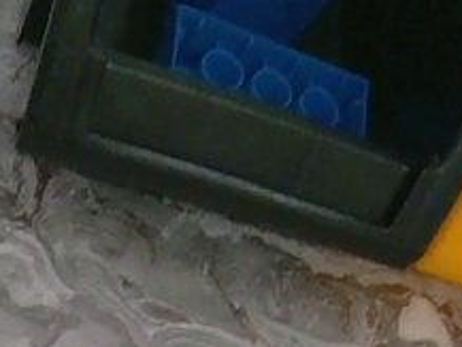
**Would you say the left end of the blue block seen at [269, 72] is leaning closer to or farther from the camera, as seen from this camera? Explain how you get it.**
Ends: left [164, 35]; right [375, 111]
Axis, right to left (right, down, forward): x=-0.90, y=-0.31, z=-0.29
Result: Closer

